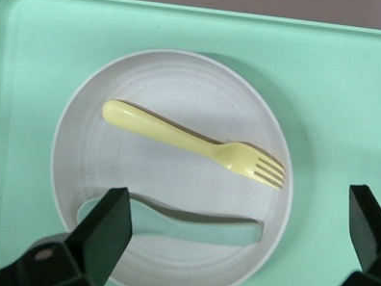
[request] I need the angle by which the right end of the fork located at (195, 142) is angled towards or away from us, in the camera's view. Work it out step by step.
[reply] Ends: right (285, 175); left (102, 107)
Axis, left to right (right, down, forward): x=0.91, y=0.35, z=-0.22
Result: 13° towards us.
